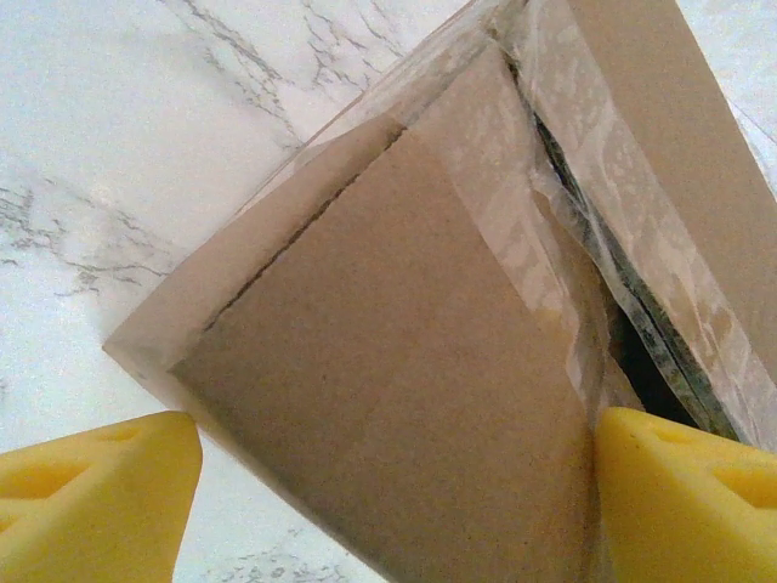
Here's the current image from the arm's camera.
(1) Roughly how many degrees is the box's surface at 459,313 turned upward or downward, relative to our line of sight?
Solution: 0°.
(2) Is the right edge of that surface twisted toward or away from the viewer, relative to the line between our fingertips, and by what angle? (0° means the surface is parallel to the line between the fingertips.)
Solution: 27° away.
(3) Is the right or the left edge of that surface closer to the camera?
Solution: Left.
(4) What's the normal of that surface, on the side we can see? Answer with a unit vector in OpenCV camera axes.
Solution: [0.44, -0.04, -0.90]
